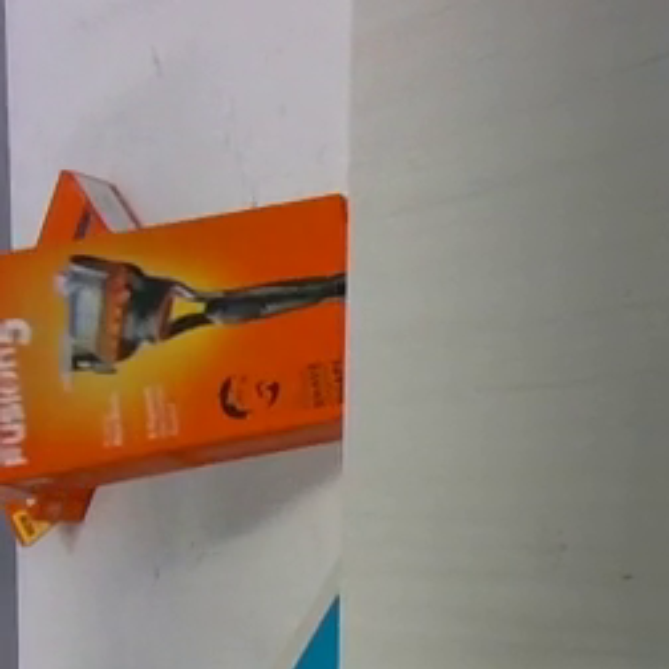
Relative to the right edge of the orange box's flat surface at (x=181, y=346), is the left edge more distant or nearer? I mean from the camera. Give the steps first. Normal (right, down, forward): (-0.57, -0.19, -0.80)
Result: more distant
